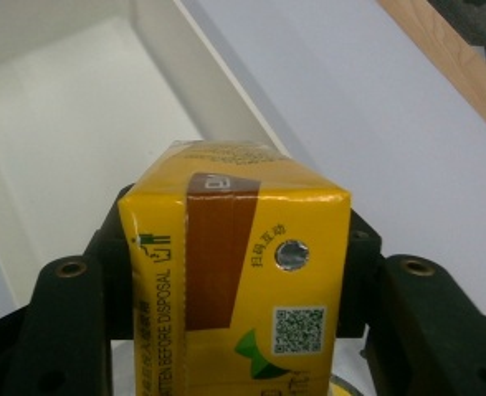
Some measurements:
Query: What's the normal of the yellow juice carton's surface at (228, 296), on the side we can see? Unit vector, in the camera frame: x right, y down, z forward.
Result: [0.10, 0.21, -0.97]
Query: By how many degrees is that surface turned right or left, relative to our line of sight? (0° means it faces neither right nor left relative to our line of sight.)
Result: right by 4 degrees
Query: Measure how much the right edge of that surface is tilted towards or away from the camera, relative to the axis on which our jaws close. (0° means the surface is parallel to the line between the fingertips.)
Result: towards the camera by 1 degree
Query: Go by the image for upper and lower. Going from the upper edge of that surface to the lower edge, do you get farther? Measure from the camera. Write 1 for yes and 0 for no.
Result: 1
